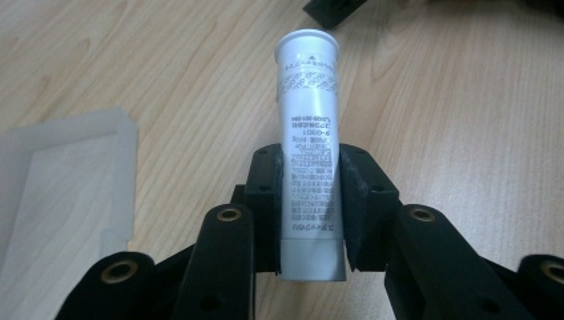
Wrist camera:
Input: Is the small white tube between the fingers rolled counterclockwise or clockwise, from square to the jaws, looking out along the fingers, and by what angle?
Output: counterclockwise by 1°
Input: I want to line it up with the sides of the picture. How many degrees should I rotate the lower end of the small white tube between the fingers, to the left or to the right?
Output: turn it to the left by 2°
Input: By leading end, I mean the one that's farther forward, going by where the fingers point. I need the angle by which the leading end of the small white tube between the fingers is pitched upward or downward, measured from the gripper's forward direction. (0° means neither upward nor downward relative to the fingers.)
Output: upward by 55°
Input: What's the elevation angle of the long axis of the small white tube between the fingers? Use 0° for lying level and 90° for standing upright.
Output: 12°
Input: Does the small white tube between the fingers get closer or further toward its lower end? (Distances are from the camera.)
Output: closer
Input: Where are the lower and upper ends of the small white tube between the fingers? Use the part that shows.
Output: [313, 281] and [305, 29]
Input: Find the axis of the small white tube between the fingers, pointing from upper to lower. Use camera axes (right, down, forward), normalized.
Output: (0.00, 0.96, -0.28)
